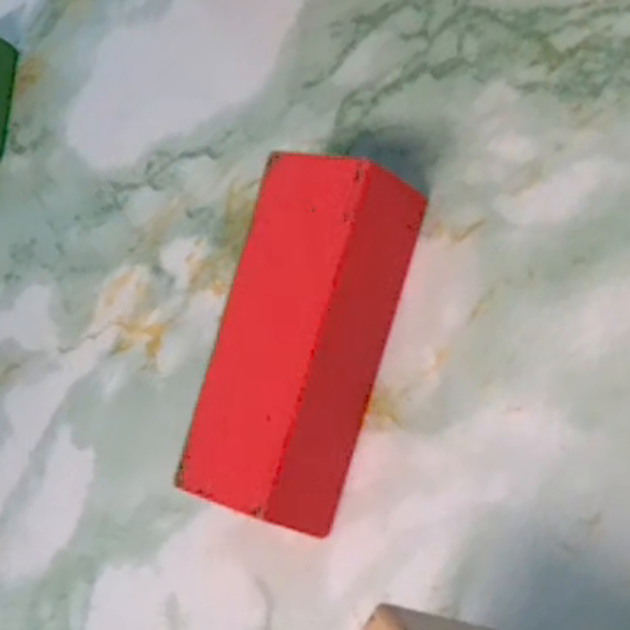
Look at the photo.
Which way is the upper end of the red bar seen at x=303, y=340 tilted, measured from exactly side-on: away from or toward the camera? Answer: Away
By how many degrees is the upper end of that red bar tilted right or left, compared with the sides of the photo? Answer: Right by 16 deg
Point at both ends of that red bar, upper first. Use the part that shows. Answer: x=356, y=156 and x=253, y=517
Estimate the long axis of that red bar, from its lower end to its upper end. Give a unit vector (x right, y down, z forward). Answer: (0.31, -0.94, 0.16)
